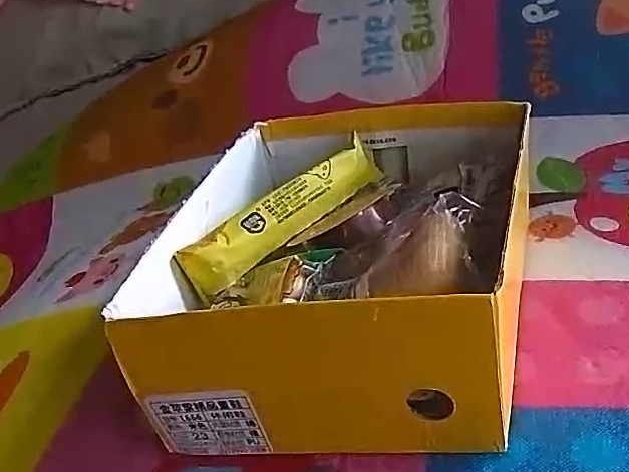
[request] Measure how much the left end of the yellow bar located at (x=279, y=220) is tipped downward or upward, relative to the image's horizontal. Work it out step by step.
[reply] Ends: left (x=184, y=286); right (x=377, y=160)
Result: down by 33 degrees
